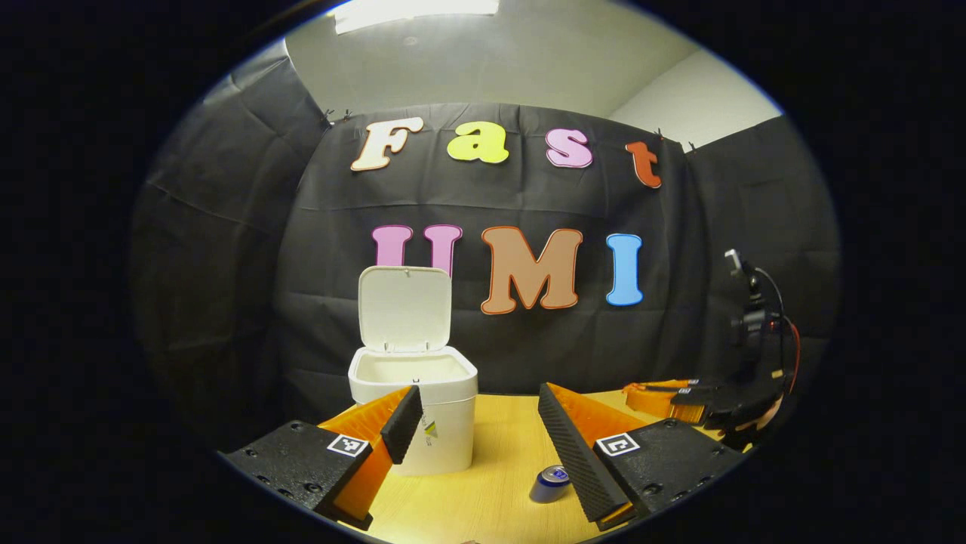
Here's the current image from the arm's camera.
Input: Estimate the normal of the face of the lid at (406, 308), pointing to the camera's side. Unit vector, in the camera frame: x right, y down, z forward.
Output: x=0.39, y=0.09, z=-0.92
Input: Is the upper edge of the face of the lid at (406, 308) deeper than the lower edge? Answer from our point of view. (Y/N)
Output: N
